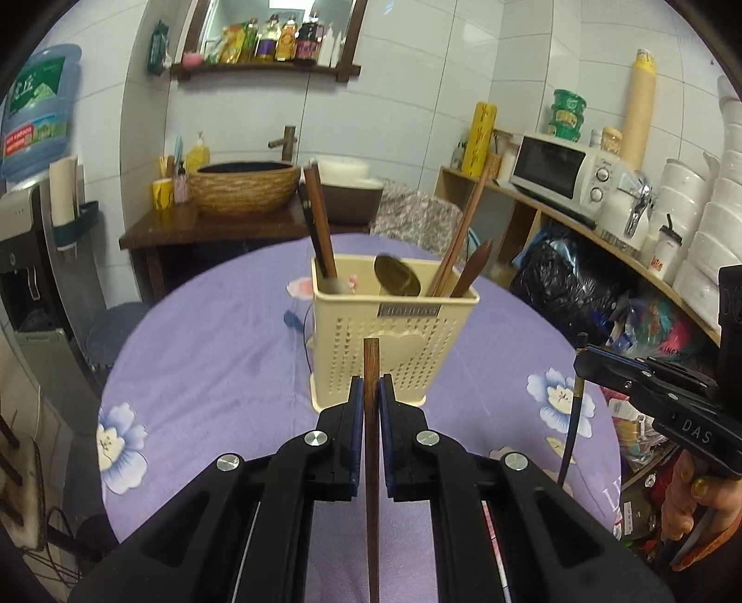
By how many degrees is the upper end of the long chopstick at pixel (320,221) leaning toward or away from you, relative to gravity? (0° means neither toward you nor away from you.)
Toward by 1 deg
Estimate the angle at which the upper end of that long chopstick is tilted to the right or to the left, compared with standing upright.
Left by 17 deg
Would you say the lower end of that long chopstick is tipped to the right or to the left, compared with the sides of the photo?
Right
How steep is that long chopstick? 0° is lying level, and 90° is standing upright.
73 deg
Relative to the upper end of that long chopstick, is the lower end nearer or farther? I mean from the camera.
Farther
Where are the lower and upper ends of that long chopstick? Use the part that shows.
(333,279) and (309,163)
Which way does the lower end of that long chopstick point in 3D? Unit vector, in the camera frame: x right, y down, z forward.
x=0.12, y=0.79, z=0.60
